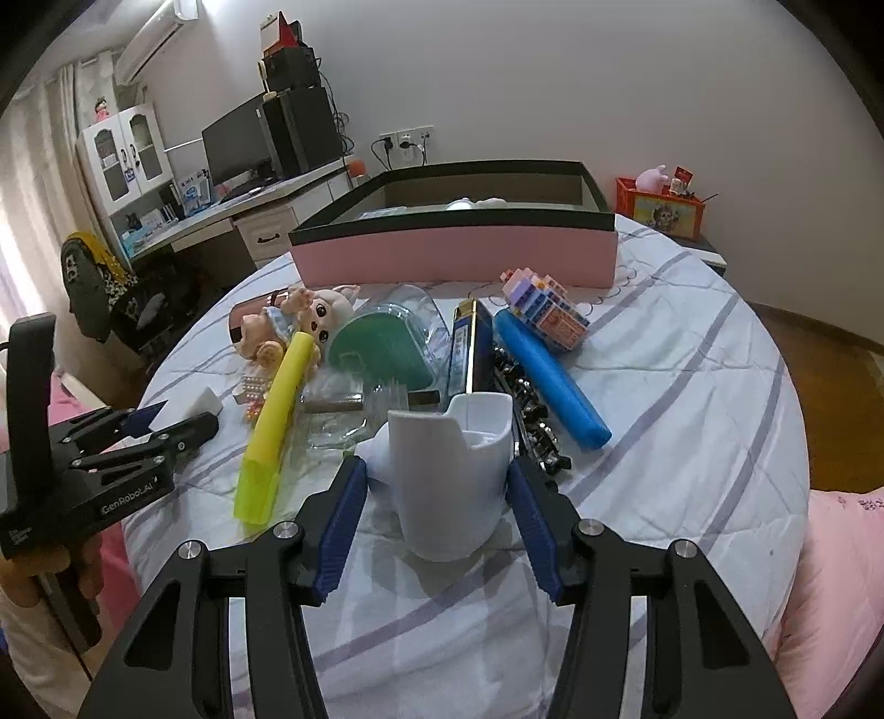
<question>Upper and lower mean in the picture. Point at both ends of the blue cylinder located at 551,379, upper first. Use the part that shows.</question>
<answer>496,313 and 602,446</answer>
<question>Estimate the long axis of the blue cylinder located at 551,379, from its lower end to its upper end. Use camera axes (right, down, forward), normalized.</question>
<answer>(-0.32, -0.61, 0.73)</answer>
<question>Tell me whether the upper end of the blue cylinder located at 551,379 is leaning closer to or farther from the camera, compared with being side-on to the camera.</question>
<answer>Farther from the camera</answer>
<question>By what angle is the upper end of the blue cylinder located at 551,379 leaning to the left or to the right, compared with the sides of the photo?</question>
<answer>To the left by 38°</answer>
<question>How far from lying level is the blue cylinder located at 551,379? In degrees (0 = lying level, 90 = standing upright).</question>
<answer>2°</answer>
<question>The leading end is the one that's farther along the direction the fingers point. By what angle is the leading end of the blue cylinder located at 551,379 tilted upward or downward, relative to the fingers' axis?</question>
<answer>Upward by 28°</answer>
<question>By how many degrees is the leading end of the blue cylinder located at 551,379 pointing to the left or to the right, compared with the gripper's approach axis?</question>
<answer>To the left by 20°</answer>
